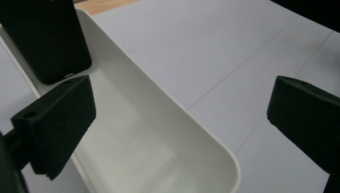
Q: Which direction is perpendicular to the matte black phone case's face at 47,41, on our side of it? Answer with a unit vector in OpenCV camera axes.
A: (0.66, 0.59, -0.46)
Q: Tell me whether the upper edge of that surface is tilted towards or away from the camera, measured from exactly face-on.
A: towards
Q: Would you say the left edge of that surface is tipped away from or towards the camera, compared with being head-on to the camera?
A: towards
